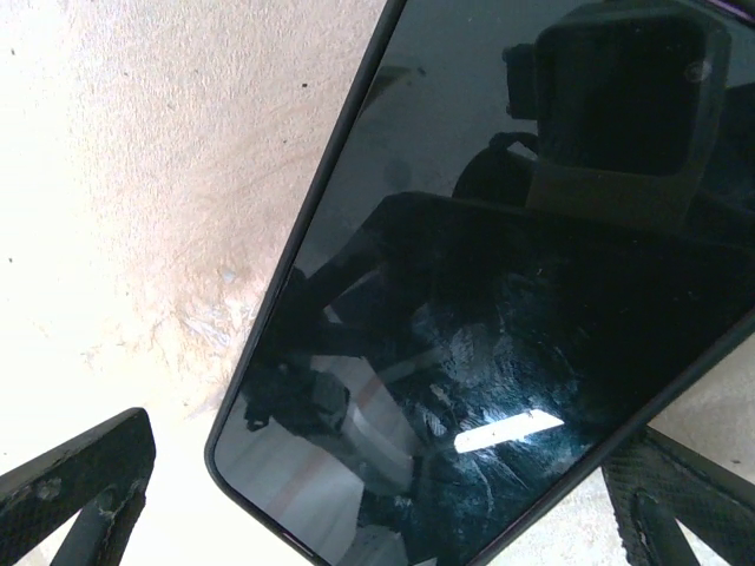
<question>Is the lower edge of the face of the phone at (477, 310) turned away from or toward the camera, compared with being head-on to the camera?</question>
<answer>Away.</answer>
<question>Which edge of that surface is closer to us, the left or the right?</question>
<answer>Right.</answer>
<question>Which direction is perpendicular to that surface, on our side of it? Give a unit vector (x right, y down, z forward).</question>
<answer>(-0.38, 0.32, -0.87)</answer>
